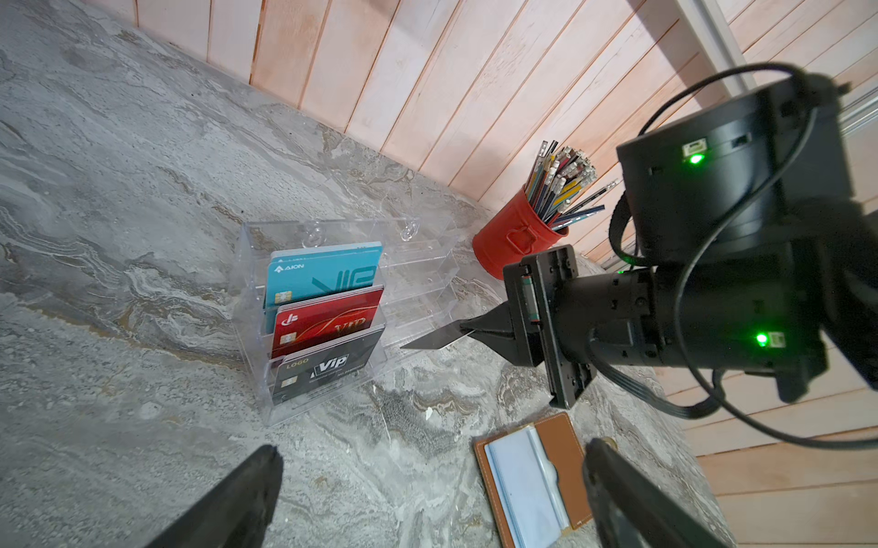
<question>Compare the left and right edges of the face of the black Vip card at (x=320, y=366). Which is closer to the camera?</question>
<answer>Left</answer>
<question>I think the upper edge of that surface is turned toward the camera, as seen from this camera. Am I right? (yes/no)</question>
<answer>Yes</answer>
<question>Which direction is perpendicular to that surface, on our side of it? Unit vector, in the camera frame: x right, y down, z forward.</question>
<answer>[0.62, 0.65, -0.44]</answer>
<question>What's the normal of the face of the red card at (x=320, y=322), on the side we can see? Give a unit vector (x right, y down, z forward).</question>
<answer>[0.66, 0.54, -0.52]</answer>
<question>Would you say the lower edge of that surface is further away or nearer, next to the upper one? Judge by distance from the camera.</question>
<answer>Further away</answer>
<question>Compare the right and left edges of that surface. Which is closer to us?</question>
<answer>Left</answer>
